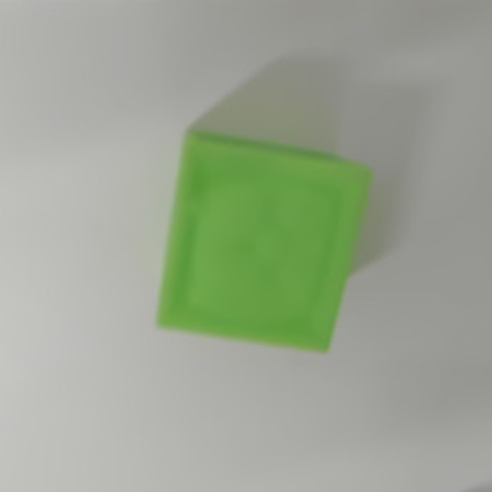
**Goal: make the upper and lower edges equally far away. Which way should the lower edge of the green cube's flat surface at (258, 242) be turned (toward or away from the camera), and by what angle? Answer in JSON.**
{"turn": "toward", "degrees": 8}

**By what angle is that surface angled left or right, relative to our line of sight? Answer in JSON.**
{"direction": "right", "degrees": 4}

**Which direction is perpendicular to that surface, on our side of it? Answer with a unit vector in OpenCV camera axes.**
x=0.05, y=0.15, z=-0.99

